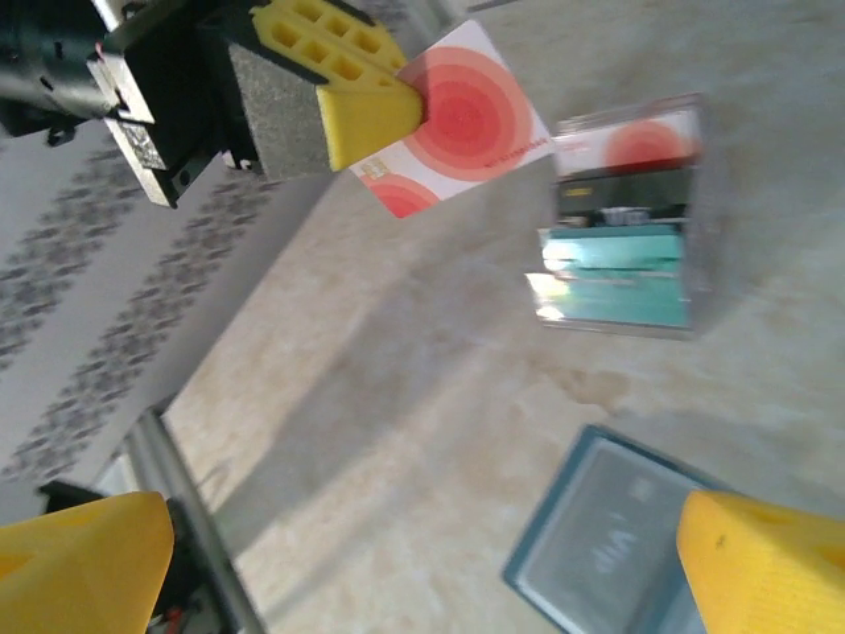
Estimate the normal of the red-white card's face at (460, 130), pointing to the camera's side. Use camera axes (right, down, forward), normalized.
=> [-0.33, 0.74, -0.59]
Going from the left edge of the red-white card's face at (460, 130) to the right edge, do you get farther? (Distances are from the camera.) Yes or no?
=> No
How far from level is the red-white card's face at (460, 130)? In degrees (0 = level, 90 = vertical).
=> 78°
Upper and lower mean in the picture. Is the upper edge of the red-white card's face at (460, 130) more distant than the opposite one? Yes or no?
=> No
